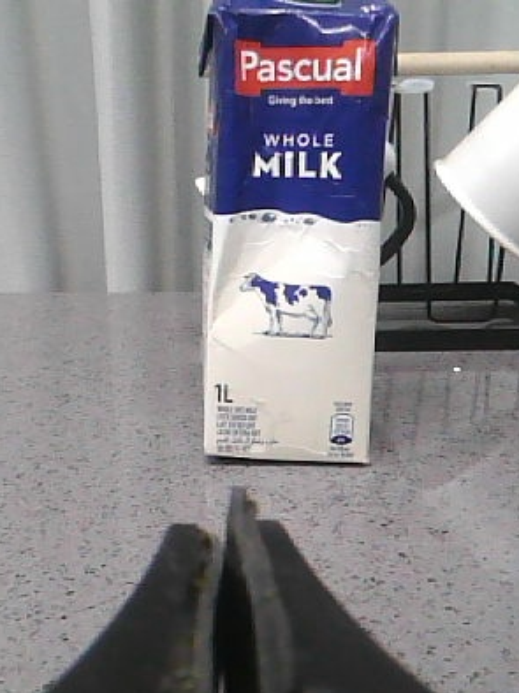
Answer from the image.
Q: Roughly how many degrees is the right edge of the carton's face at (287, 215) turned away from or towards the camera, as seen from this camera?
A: 3 degrees towards.
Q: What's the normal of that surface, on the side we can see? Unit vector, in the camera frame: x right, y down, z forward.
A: [-0.08, 0.25, -0.96]
